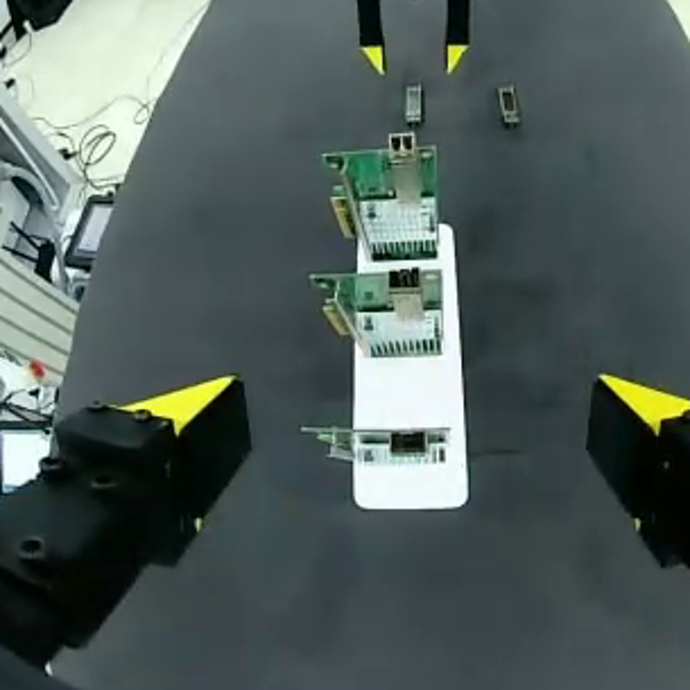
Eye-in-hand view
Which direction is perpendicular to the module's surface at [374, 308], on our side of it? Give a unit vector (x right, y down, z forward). (-0.04, 0.96, -0.29)
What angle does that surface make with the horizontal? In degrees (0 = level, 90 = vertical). 89°.
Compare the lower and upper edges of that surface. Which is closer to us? Upper.
